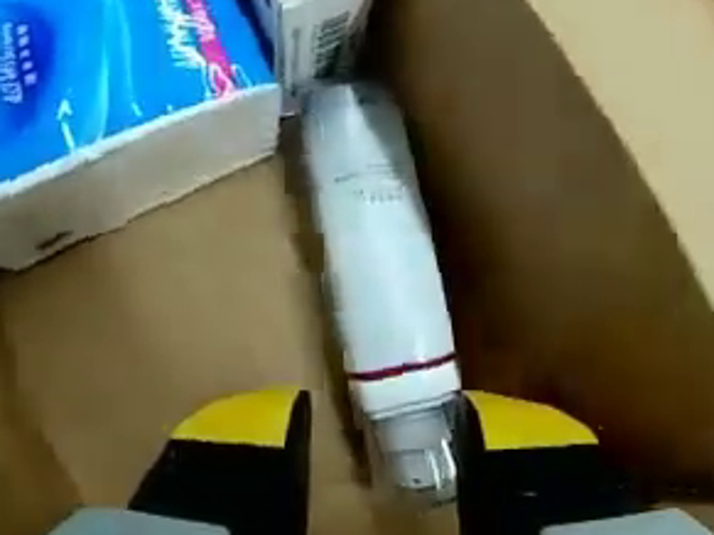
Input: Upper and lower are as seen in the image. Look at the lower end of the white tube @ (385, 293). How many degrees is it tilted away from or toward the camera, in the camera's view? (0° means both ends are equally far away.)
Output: 0 deg
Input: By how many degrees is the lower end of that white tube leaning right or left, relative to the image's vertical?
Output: 12 deg right
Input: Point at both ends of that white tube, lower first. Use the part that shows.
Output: (428, 502) and (342, 82)
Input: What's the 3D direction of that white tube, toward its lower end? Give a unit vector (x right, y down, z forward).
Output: [0.19, 0.98, -0.06]
